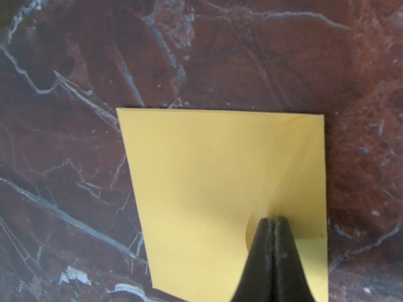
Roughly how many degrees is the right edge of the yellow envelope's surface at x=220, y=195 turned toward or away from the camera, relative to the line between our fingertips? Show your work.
Normal (right, down, forward): x=-0.61, y=0.37, z=-0.70
Line between the fingertips: x=0.95, y=0.02, z=-0.31
Result: 21° toward the camera
